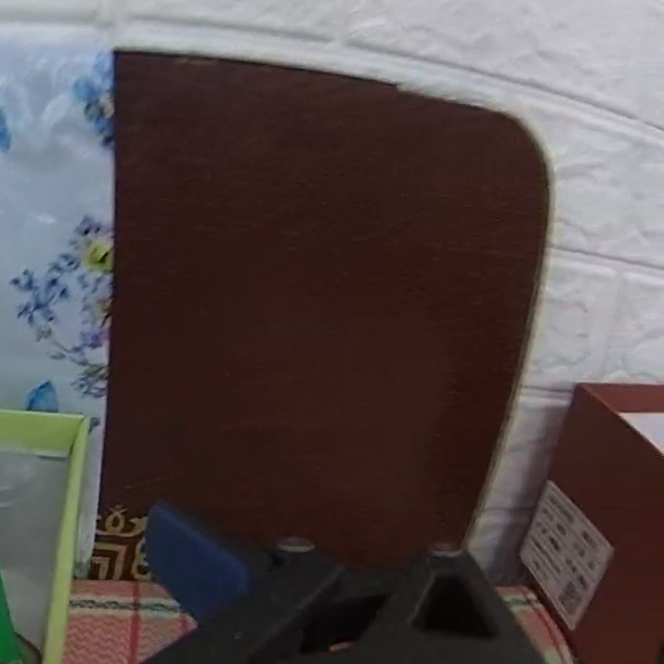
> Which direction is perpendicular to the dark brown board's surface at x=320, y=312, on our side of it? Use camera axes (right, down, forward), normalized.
x=0.30, y=0.30, z=-0.90
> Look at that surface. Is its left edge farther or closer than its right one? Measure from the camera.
Closer
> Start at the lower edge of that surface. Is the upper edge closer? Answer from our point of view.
Yes
